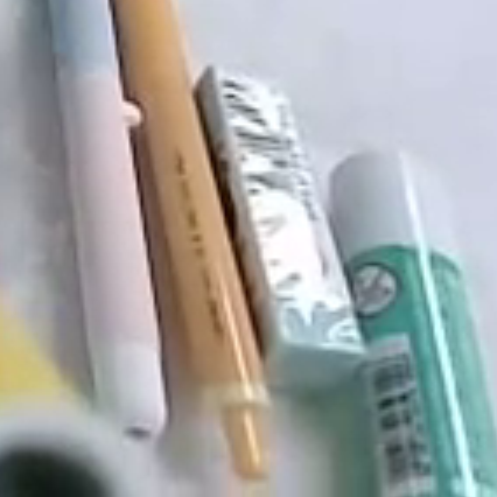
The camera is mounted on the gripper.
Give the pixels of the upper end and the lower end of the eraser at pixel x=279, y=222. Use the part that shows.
x=235, y=67 and x=325, y=387
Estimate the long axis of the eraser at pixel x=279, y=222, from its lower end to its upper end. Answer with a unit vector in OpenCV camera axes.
[-0.15, -0.81, 0.57]
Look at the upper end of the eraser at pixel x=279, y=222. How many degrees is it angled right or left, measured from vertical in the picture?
16° left
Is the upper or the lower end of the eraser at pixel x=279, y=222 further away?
Upper
